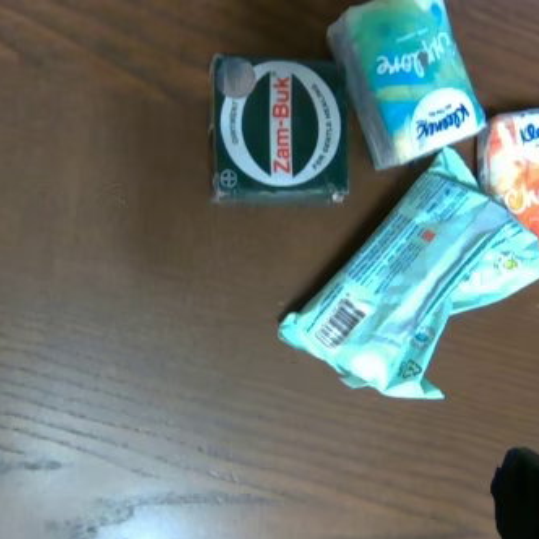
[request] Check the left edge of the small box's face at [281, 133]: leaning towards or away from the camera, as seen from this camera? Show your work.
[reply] Normal (right, down, forward): [0.19, 0.01, -0.98]
Result: towards
